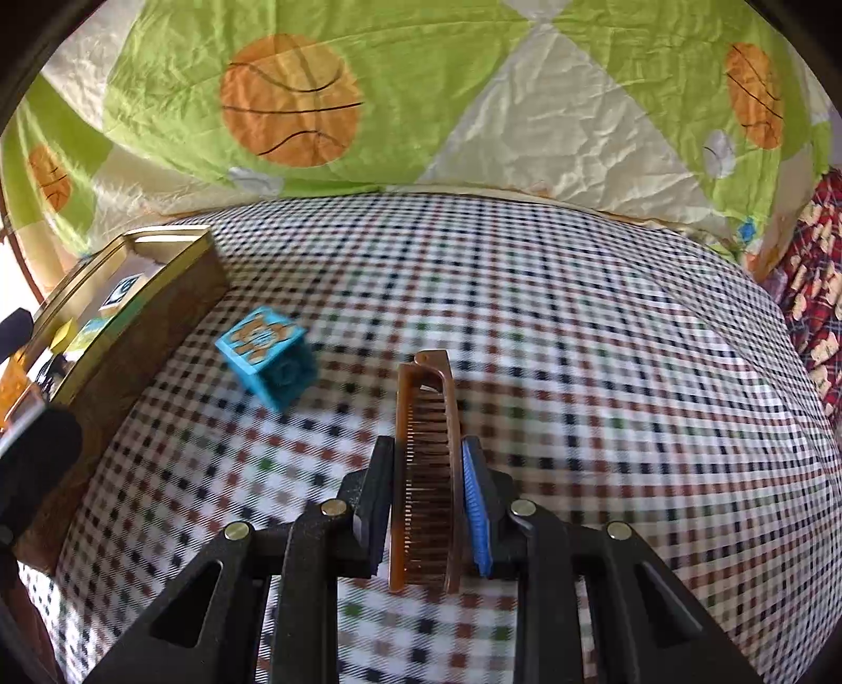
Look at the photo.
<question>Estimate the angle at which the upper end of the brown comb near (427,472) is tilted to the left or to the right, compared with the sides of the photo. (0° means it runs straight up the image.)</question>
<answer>0°</answer>
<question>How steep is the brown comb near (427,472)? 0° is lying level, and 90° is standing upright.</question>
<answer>3°</answer>
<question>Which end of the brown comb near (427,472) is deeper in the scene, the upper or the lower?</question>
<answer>The upper end</answer>
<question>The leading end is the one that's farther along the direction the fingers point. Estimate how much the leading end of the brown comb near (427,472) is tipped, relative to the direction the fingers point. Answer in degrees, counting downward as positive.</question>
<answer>-38</answer>
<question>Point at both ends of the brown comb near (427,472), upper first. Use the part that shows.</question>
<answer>(426,350) and (428,592)</answer>
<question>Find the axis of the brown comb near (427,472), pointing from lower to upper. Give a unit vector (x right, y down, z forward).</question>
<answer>[0.01, -0.75, 0.66]</answer>
